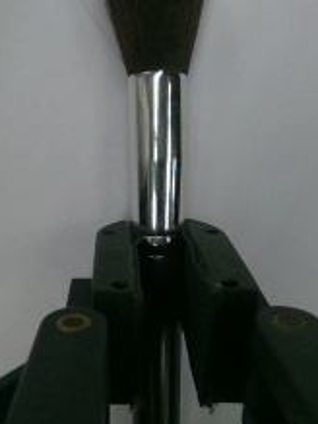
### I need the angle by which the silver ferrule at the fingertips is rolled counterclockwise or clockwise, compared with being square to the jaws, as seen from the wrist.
2 degrees counterclockwise.

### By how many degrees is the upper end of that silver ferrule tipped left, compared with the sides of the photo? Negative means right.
1

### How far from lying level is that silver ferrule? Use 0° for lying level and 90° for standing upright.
5 degrees.

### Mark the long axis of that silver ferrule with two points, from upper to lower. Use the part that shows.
(154, 71) and (157, 235)

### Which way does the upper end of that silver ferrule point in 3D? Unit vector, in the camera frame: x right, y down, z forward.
(-0.02, -0.99, -0.14)

